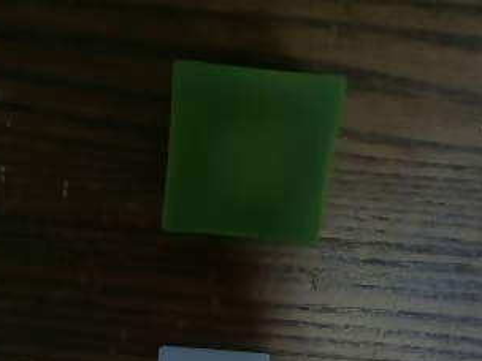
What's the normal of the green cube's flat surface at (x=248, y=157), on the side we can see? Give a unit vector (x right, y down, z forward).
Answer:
x=0.05, y=0.12, z=-0.99
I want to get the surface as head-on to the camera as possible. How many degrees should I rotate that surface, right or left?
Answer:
Turn it 4° left
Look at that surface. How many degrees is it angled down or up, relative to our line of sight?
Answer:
4° down
